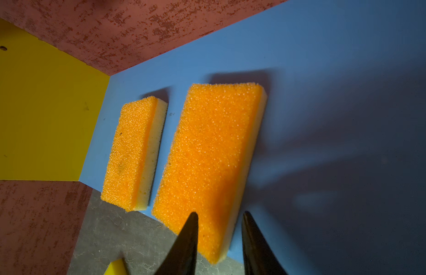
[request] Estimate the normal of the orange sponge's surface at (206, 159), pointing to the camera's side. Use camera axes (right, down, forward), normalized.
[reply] (-0.55, -0.23, -0.80)
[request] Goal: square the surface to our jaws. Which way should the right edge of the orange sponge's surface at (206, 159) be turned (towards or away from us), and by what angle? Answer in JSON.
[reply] {"turn": "away", "degrees": 33}
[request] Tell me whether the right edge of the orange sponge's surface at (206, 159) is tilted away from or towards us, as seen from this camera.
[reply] towards
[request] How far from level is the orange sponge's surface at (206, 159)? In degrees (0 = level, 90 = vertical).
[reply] 1°
